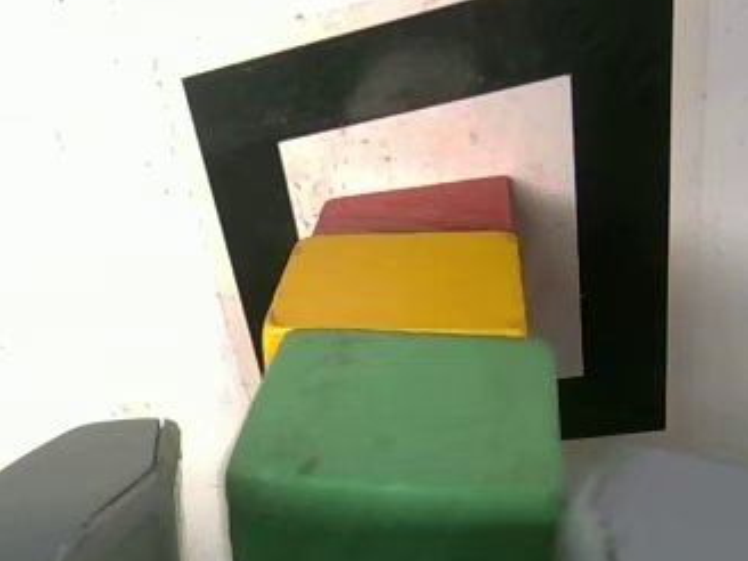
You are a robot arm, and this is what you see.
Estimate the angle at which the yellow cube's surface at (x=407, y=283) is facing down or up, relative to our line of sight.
Up by 66 deg
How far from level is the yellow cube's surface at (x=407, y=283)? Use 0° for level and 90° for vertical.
90 deg
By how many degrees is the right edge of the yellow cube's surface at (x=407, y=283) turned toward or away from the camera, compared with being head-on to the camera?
Toward by 3 deg
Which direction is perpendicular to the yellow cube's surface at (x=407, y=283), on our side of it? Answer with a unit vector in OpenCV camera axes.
(-0.04, -0.91, -0.40)
